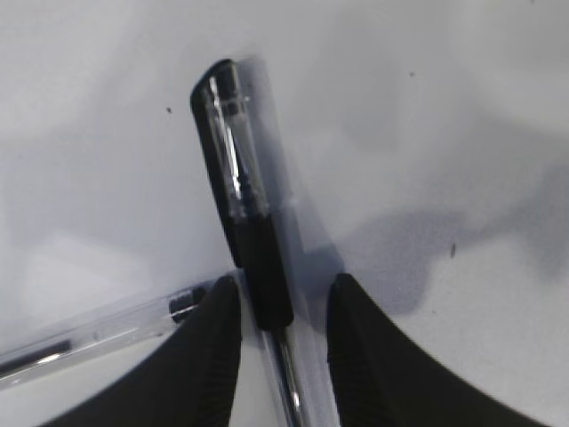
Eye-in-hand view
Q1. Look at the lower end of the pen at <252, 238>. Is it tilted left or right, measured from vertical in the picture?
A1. Right

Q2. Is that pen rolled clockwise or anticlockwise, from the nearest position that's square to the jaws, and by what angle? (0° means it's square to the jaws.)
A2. 13 degrees anticlockwise

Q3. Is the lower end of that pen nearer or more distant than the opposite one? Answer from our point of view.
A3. More distant

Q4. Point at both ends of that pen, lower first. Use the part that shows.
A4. <300, 426> and <206, 63>

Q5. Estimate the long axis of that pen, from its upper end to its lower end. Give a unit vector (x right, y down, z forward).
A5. [0.22, 0.93, 0.30]

